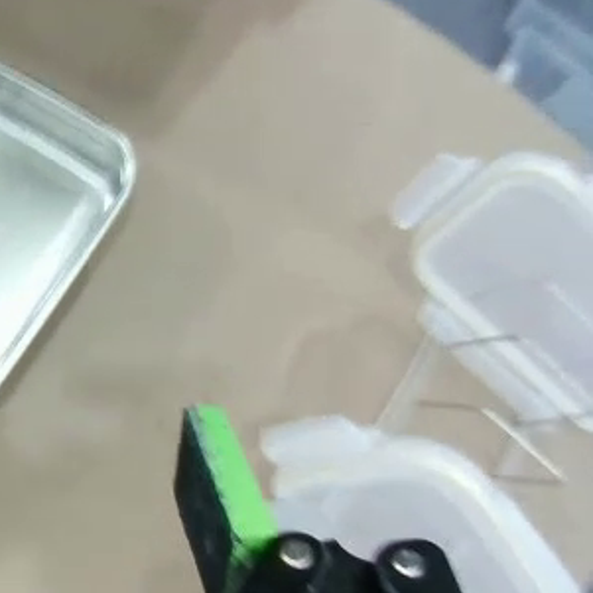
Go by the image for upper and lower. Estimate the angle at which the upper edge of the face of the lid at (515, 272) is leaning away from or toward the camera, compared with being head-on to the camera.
Toward by 53°.

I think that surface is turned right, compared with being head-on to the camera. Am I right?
Nope.

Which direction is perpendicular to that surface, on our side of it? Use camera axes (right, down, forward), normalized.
[-0.47, 0.77, -0.44]

